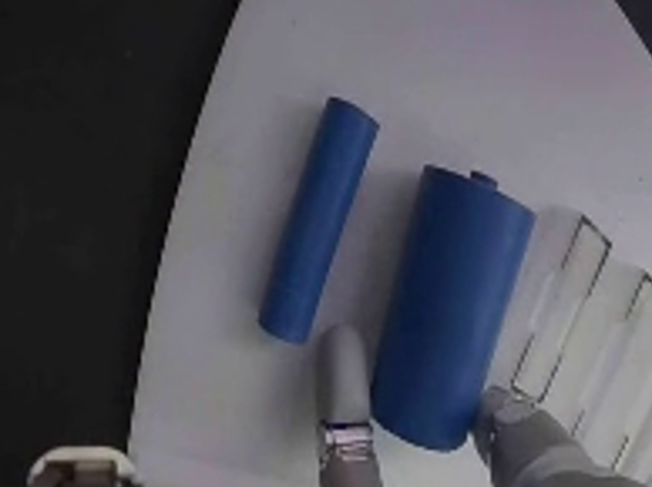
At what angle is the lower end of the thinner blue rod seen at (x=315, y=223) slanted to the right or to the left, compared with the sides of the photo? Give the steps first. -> Ends: lower (x=279, y=339); upper (x=357, y=107)
Result: to the left by 19 degrees
